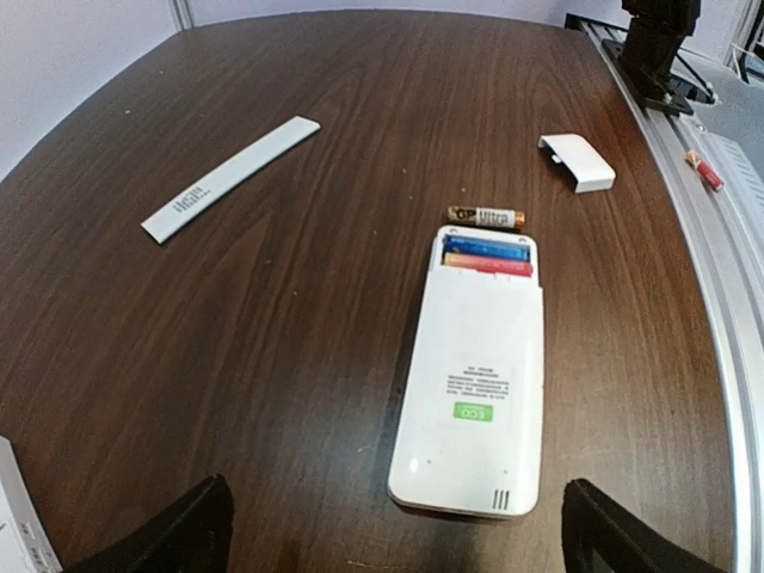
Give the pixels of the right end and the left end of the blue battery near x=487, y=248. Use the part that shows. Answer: x=530, y=255 and x=444, y=242
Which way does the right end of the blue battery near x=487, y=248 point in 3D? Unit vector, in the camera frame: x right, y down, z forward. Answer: (0.98, 0.13, -0.13)
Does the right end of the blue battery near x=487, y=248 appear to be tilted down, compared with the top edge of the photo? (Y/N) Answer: Y
